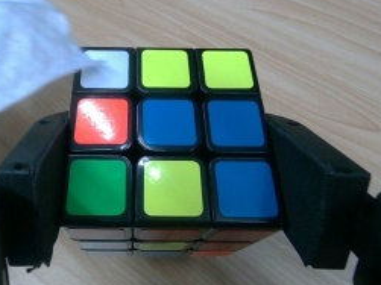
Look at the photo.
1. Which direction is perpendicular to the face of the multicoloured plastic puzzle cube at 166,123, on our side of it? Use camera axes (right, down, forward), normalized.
(0.14, -0.38, -0.91)
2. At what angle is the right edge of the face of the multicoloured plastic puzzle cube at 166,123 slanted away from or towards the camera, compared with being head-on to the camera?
Away by 5 degrees
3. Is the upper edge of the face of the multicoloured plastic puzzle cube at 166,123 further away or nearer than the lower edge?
Further away
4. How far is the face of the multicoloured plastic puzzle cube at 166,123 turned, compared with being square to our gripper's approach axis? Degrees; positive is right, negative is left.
-2
